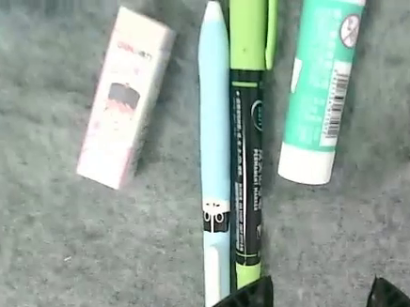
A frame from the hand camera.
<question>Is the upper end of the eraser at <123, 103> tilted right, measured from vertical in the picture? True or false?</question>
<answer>True</answer>
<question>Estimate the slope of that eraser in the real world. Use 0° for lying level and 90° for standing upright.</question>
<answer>6°</answer>
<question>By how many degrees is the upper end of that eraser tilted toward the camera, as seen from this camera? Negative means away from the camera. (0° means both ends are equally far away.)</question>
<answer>7</answer>
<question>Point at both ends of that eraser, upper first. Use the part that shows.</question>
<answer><148, 17> and <100, 185></answer>
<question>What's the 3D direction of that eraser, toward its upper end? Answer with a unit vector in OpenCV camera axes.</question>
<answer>[0.33, -0.93, -0.16]</answer>
